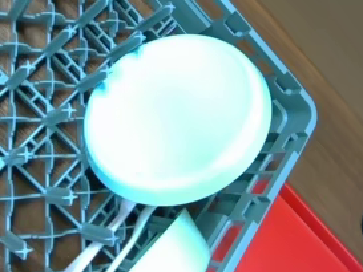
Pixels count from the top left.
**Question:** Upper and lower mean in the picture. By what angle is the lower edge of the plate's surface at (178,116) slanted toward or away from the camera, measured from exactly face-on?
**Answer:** 33 degrees toward the camera

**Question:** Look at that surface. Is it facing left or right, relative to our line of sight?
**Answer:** Left

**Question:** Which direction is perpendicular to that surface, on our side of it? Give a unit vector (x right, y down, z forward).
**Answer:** x=-0.27, y=-0.49, z=-0.83

